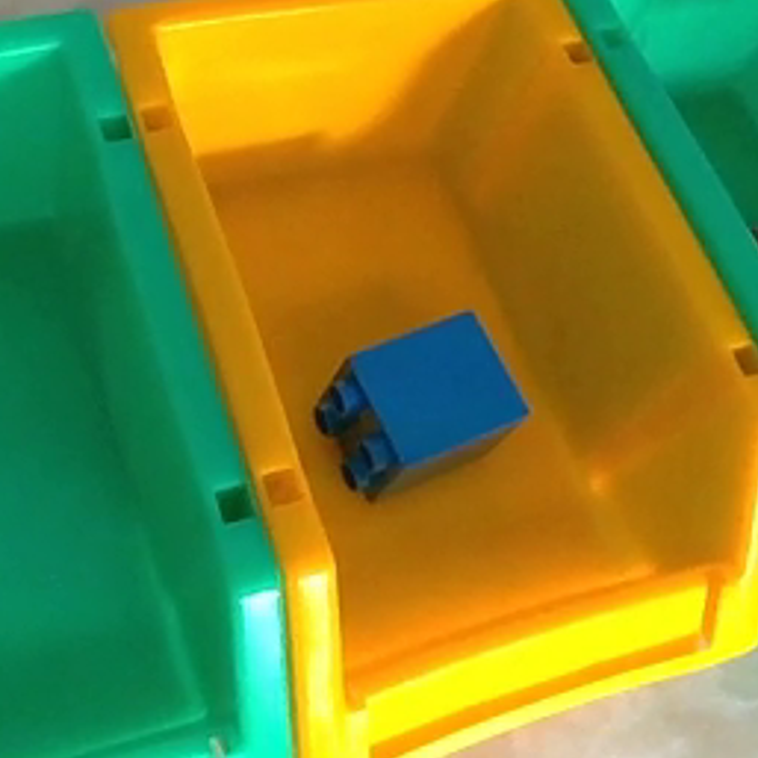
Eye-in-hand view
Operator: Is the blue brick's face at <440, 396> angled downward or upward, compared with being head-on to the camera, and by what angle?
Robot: 22 degrees up
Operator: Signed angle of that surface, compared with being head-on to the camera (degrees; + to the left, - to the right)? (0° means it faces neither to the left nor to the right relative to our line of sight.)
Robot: -19
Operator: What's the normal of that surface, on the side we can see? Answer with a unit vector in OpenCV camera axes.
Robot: (0.26, -0.36, -0.89)
